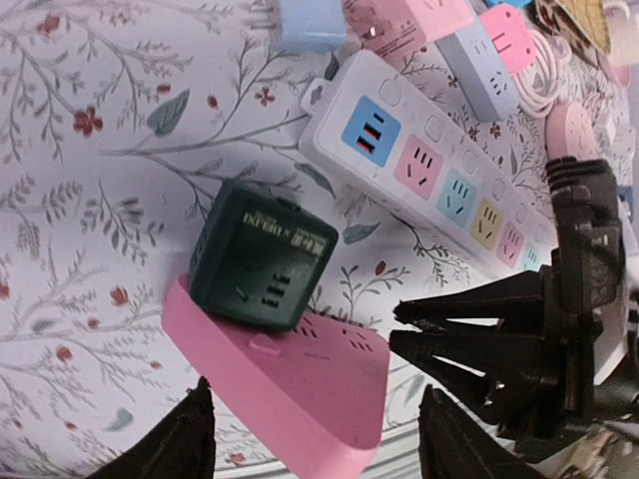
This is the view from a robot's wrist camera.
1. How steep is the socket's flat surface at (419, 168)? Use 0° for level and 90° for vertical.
0°.
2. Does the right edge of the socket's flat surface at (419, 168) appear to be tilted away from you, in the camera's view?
Yes.
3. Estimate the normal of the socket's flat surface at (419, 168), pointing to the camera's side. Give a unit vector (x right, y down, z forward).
[0.40, 0.12, -0.91]
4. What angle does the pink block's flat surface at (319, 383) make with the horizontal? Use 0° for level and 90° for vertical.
77°.
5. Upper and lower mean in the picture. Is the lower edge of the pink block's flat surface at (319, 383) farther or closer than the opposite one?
Closer.
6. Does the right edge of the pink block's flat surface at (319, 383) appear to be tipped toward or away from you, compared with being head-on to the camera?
Away.
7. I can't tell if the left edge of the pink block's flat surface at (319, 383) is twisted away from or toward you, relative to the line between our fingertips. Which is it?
Toward.
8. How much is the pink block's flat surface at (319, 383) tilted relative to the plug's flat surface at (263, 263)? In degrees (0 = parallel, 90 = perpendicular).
87°.
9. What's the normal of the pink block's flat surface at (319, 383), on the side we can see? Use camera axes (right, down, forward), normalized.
[0.46, -0.87, -0.15]
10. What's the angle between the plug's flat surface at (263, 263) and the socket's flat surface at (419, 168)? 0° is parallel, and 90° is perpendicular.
10°.
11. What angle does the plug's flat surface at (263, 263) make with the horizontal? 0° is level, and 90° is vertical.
9°.
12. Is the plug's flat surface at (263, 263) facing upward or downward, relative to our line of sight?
Down.
